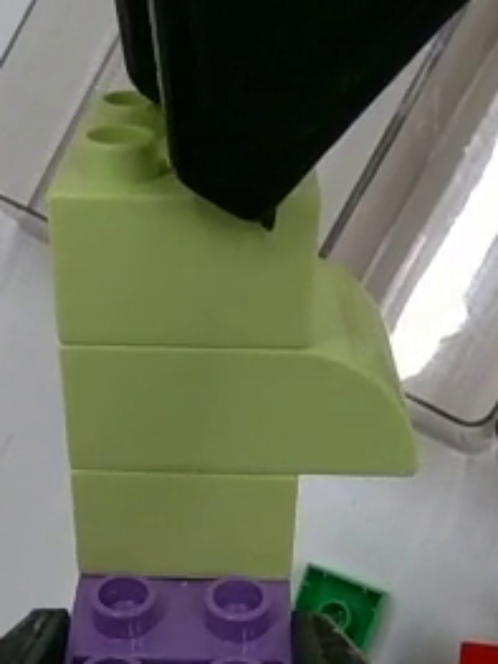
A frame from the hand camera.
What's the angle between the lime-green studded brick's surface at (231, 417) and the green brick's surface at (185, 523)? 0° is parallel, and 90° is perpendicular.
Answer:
2 degrees
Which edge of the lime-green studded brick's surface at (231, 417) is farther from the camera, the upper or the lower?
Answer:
Lower
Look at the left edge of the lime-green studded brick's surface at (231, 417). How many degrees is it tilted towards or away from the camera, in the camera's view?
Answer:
Away by 2 degrees
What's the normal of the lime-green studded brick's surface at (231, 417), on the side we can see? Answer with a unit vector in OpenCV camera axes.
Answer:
(-0.02, 0.45, -0.89)
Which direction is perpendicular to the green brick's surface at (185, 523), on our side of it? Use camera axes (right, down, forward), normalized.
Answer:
(-0.03, 0.42, -0.91)
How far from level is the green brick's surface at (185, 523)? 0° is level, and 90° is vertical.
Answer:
42 degrees
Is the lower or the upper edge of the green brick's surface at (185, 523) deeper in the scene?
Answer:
Lower
